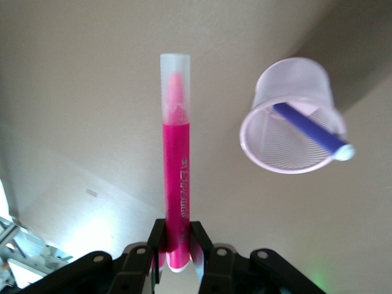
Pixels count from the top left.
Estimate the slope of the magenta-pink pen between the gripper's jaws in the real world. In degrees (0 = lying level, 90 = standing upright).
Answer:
25 degrees
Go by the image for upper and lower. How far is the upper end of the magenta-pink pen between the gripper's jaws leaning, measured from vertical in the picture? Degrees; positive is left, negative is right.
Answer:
1
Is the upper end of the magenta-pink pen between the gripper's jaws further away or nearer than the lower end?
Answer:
Nearer
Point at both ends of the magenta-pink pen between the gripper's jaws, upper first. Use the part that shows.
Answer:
[174, 54] and [178, 272]
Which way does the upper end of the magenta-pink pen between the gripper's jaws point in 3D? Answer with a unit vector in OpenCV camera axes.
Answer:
(0.01, -0.96, -0.28)
